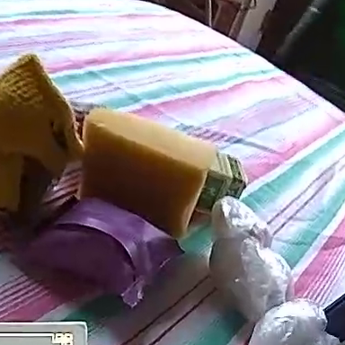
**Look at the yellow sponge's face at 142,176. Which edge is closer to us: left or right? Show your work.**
Normal (right, down, forward): (-0.12, 0.45, -0.88)
Result: Right.

